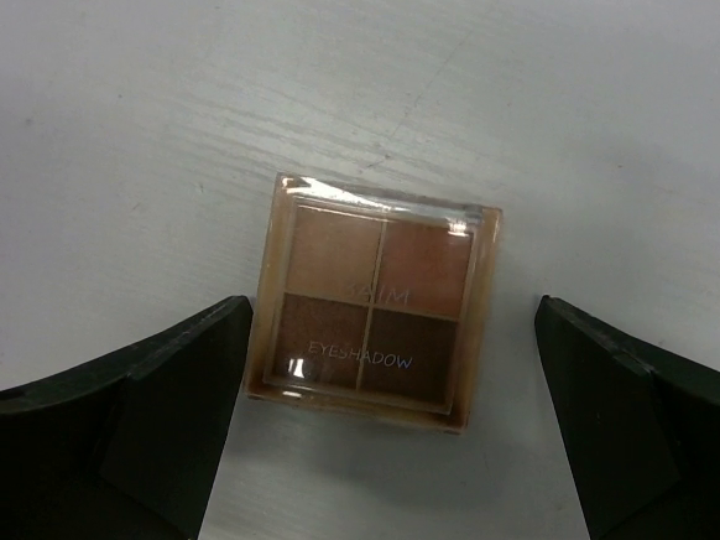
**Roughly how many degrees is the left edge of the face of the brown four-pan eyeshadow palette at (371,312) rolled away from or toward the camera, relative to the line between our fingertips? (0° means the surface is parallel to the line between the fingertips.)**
1° toward.

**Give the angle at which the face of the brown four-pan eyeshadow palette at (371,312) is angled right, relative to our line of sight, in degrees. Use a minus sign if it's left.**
-3

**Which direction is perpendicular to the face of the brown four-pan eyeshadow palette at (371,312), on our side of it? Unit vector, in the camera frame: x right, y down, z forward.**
x=-0.07, y=0.04, z=-1.00

